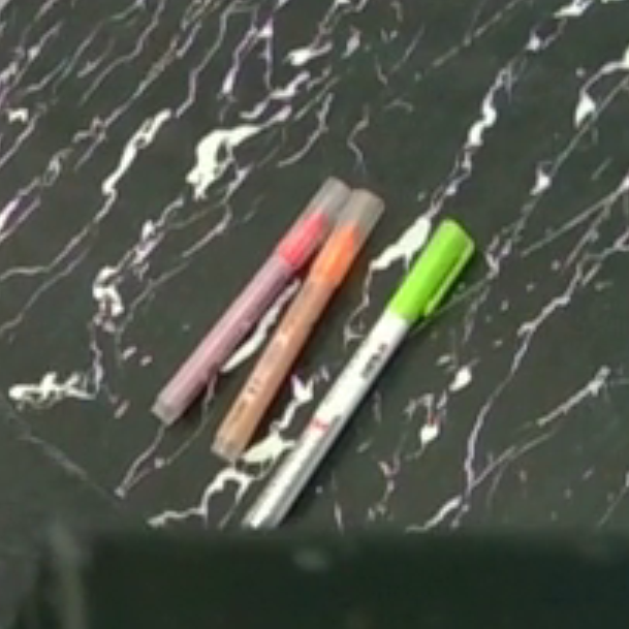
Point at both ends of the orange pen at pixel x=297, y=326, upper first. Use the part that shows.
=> x=372, y=193 and x=222, y=457
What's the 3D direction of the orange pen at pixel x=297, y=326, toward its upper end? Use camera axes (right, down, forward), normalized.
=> x=0.47, y=-0.84, z=0.27
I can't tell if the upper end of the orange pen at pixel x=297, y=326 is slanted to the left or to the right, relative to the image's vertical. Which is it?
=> To the right
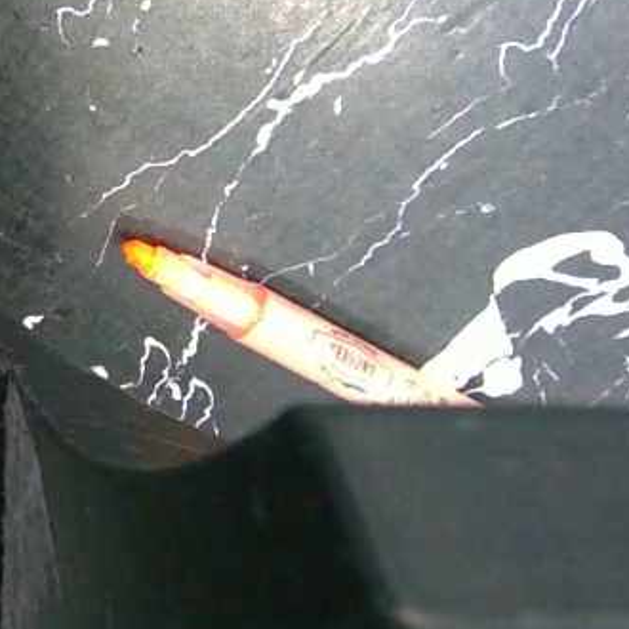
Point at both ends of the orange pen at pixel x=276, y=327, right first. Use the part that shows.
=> x=466, y=424 and x=118, y=245
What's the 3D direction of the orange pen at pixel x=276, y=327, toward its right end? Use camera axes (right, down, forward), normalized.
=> x=0.76, y=0.42, z=0.50
